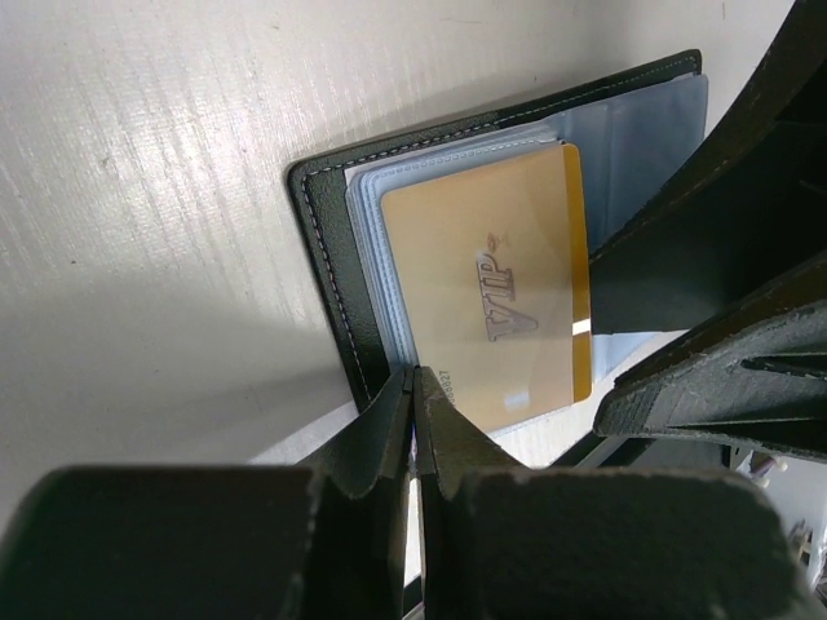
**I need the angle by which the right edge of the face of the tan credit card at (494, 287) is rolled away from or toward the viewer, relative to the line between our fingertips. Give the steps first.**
Normal (right, down, forward): [0.33, 0.29, -0.90]
Line between the fingertips: [1.00, 0.00, -0.01]
Result: Away from the viewer by 20 deg.

